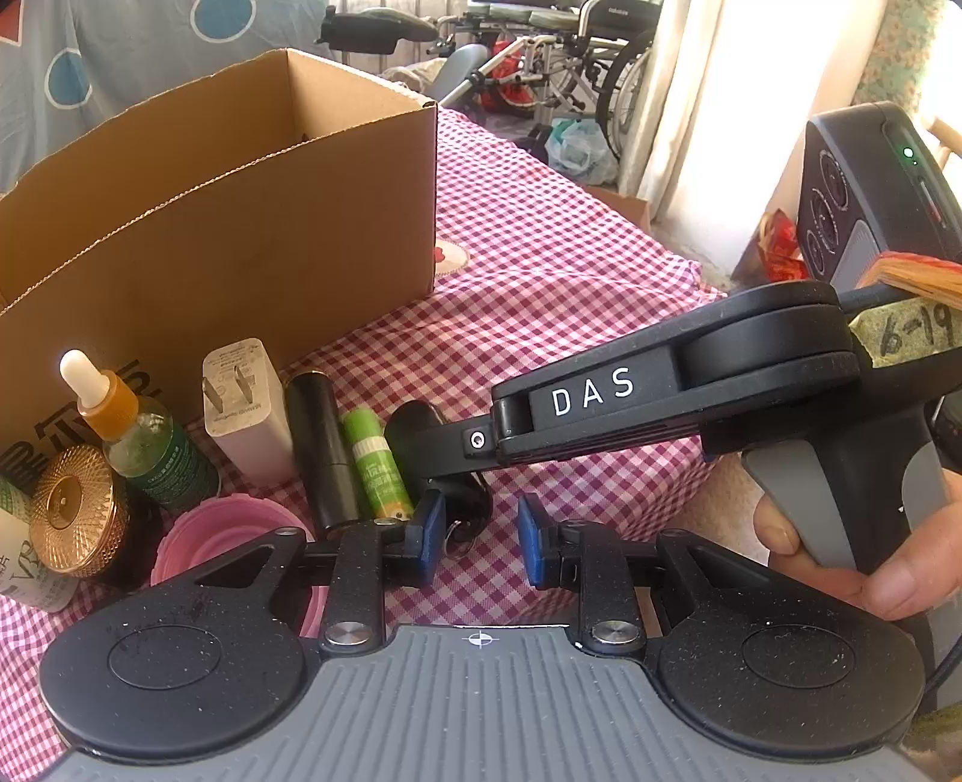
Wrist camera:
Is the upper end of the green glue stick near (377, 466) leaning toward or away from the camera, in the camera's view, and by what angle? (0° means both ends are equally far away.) Away by 28 degrees.
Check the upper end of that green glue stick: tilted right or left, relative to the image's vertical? Left.
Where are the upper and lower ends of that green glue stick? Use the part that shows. (356, 409) and (399, 523)
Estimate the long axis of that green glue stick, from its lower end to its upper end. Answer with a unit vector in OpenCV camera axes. [-0.42, -0.75, 0.52]
